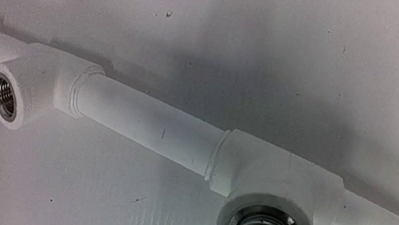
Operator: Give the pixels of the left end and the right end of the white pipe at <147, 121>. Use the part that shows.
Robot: <80, 87> and <214, 156>
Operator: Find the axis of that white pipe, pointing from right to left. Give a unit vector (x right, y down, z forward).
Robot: (-0.87, -0.43, 0.24)
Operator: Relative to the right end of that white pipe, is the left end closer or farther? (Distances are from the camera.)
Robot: Farther
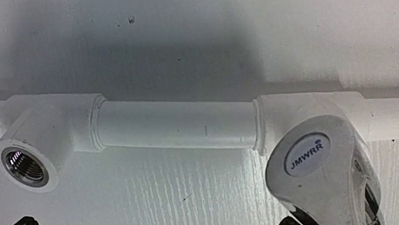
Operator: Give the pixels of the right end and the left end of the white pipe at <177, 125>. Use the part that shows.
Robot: <257, 126> and <97, 122>
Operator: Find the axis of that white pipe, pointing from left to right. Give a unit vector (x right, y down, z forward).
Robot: (1.00, 0.02, -0.02)
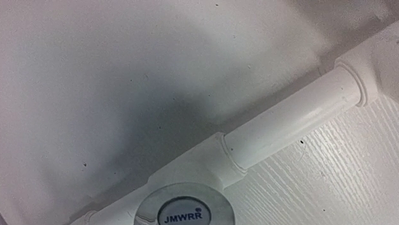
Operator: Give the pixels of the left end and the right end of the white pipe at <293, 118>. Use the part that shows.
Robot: <231, 155> and <354, 78>
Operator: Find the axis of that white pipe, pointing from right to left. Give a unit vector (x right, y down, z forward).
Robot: (-0.79, 0.55, 0.28)
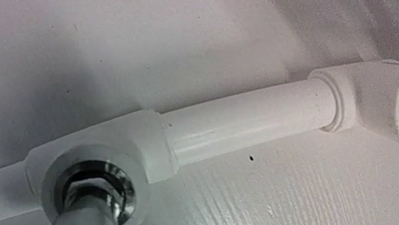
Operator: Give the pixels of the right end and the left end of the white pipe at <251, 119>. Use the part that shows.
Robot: <334, 96> and <170, 144>
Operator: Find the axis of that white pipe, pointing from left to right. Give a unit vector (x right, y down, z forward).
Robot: (0.93, -0.30, 0.21)
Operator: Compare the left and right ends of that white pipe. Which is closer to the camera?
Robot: Left
